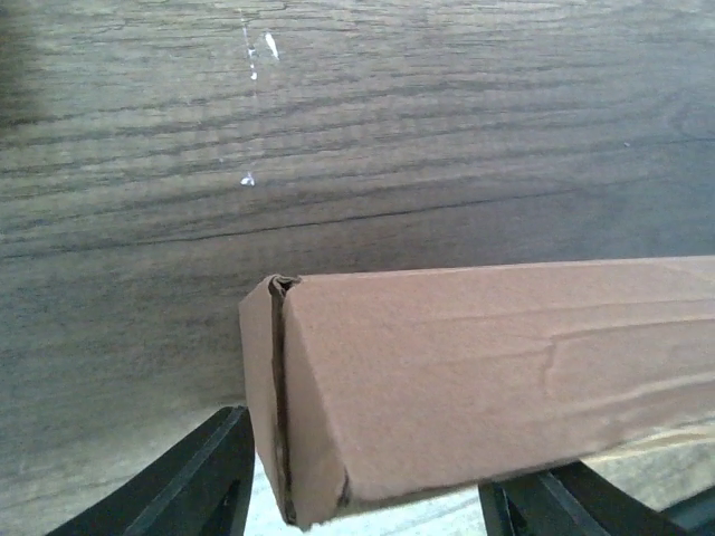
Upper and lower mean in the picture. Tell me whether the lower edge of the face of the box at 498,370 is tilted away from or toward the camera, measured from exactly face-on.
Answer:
toward the camera
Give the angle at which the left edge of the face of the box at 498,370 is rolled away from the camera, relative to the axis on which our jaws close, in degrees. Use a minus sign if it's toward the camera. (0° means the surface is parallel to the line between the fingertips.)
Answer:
-10
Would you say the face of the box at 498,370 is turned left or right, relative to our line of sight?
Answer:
right
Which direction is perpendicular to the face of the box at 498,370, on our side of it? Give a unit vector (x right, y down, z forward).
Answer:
(0.15, -0.81, -0.56)
